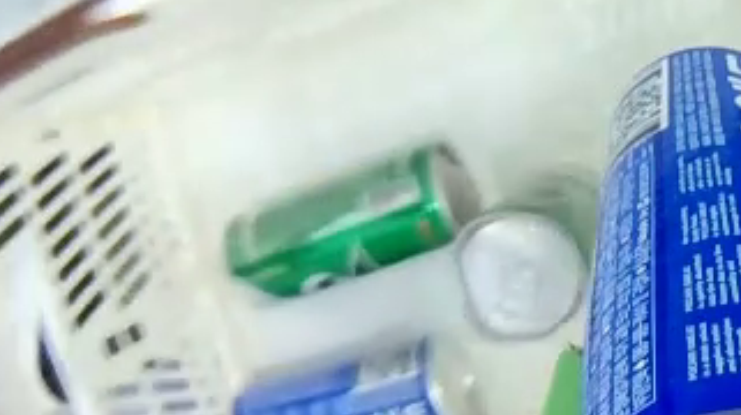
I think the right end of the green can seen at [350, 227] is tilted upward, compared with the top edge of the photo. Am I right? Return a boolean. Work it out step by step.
Ends: right [471, 182]; left [230, 272]
Result: true
